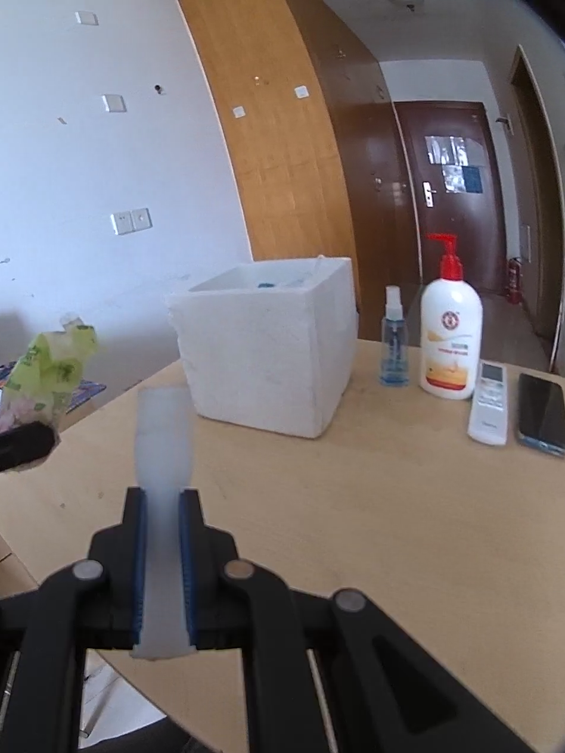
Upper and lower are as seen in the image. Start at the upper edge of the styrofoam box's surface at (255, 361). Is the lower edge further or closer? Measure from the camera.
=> Further
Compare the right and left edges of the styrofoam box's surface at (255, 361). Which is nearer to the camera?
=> Right
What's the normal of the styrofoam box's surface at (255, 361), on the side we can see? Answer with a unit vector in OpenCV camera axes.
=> x=-0.41, y=0.45, z=-0.80
